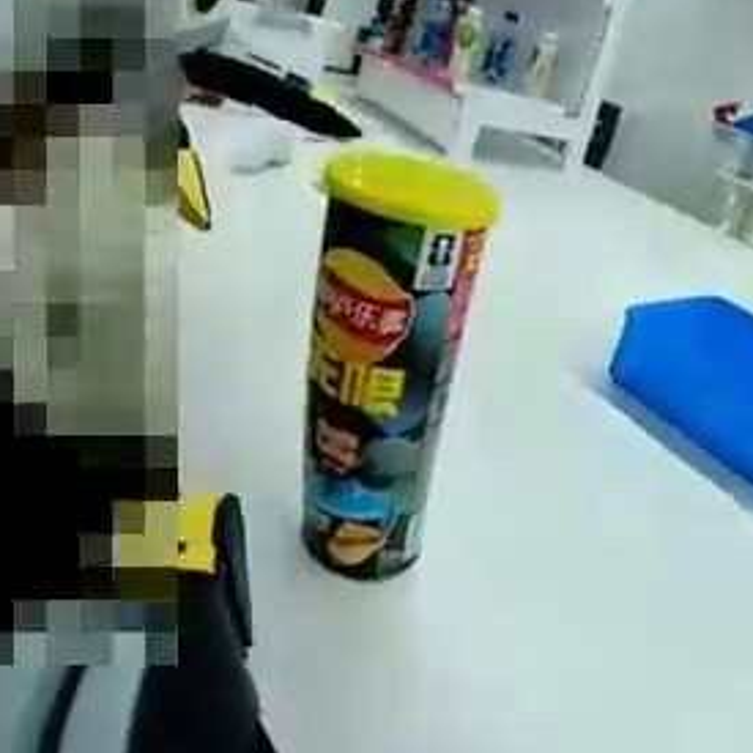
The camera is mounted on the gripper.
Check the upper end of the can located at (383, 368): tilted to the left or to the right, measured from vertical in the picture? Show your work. Ends: upper (425, 158); lower (358, 579)
Result: Right
